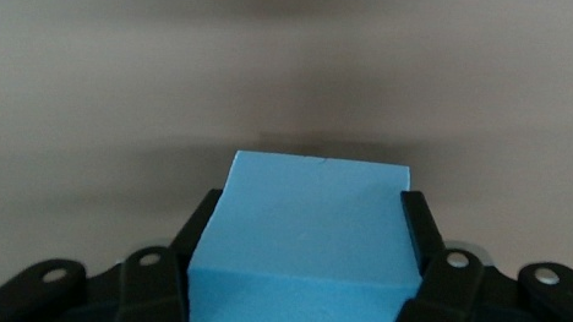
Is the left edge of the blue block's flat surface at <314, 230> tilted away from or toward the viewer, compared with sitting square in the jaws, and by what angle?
6 degrees toward the viewer
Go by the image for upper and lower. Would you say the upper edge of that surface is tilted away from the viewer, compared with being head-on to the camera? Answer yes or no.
Yes
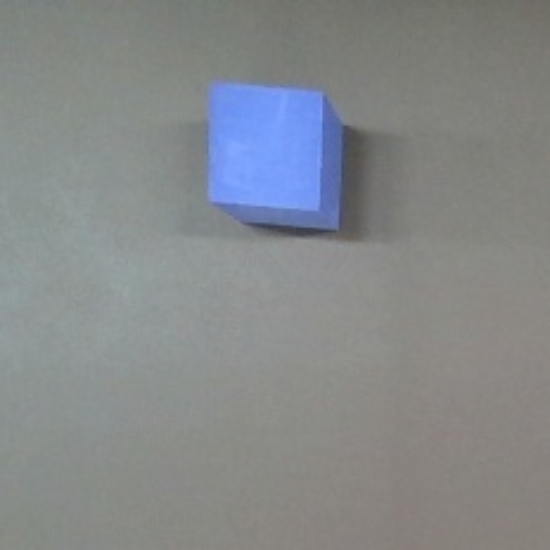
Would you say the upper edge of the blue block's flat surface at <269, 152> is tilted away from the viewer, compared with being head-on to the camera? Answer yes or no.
Yes
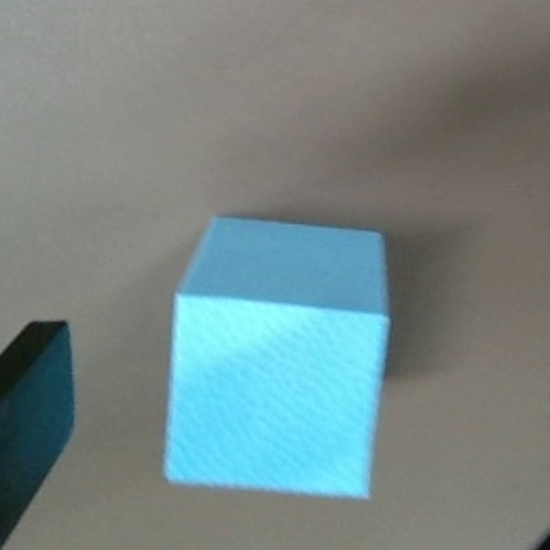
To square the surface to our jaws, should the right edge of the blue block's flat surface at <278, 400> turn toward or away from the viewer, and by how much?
Turn it 1 degree toward the viewer
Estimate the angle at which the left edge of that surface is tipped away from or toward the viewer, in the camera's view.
5 degrees away from the viewer
